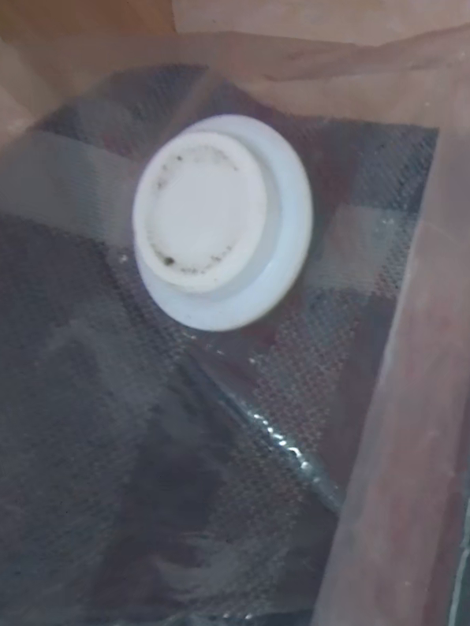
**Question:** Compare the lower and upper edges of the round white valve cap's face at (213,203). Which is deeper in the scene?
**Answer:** the upper edge

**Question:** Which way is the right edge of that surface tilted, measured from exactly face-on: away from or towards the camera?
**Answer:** towards the camera

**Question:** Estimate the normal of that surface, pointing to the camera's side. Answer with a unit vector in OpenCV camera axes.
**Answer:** (-0.61, -0.53, -0.59)

